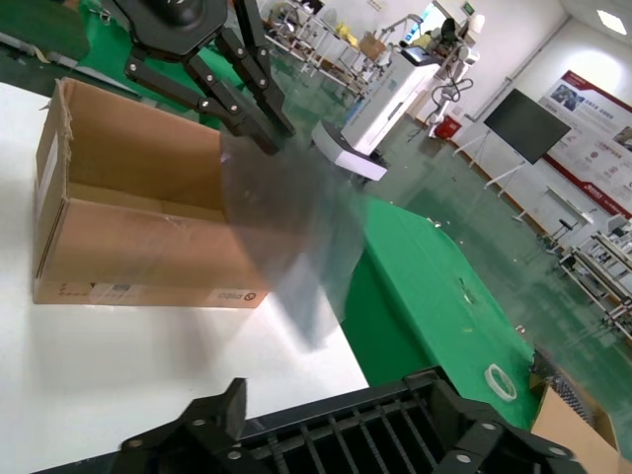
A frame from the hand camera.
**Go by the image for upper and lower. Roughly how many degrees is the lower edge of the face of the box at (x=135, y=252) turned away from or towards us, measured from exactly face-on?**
48 deg away from us.

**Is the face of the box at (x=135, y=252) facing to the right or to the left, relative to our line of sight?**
To the right.

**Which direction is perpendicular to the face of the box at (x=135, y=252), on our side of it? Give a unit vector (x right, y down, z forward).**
x=0.38, y=0.72, z=-0.58

